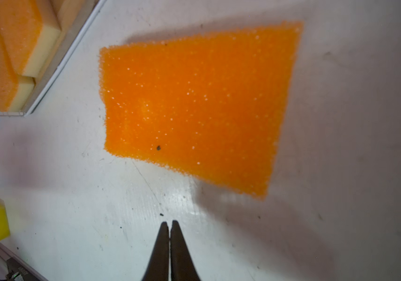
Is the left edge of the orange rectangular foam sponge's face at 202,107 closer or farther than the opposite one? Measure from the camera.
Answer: Farther.
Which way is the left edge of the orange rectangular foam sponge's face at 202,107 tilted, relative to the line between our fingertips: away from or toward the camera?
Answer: Away.
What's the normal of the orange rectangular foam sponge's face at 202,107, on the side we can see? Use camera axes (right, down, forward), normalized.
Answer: [-0.32, 0.14, -0.94]
